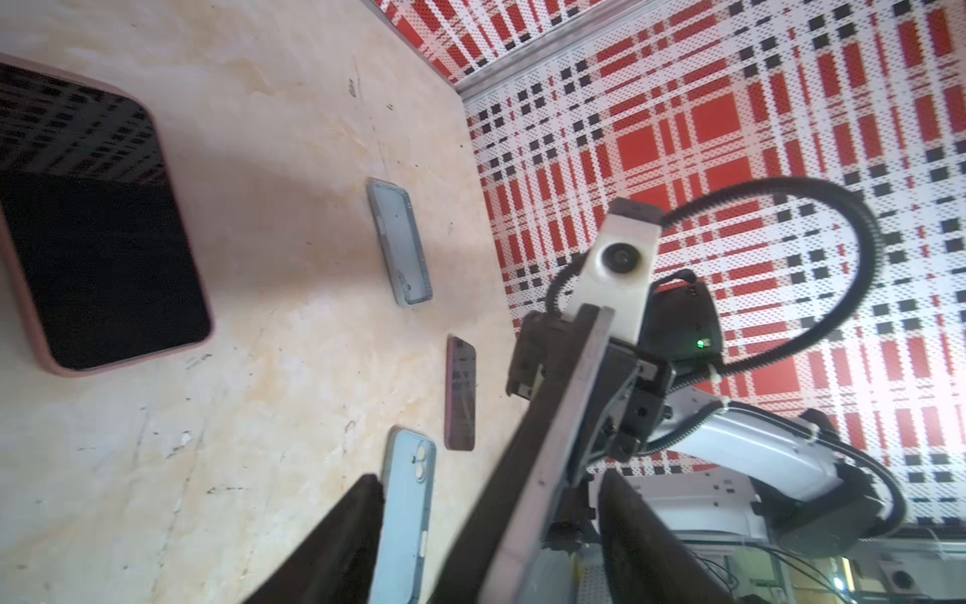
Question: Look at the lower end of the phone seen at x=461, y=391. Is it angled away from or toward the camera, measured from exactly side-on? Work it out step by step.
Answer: Ends: lower x=458, y=450; upper x=463, y=335
Axis, upper to lower (right, down, forward): x=-0.02, y=0.90, z=-0.44
Result: Toward

